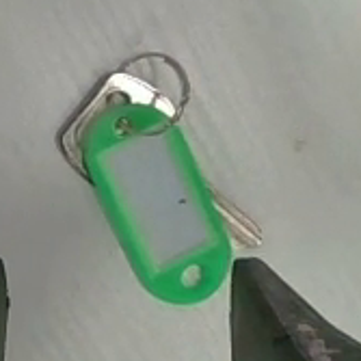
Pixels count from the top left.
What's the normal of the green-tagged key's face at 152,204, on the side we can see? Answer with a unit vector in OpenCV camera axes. x=0.31, y=0.17, z=-0.94
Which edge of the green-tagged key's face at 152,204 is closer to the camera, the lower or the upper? The upper edge
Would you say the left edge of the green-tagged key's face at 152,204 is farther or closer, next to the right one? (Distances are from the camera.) Closer
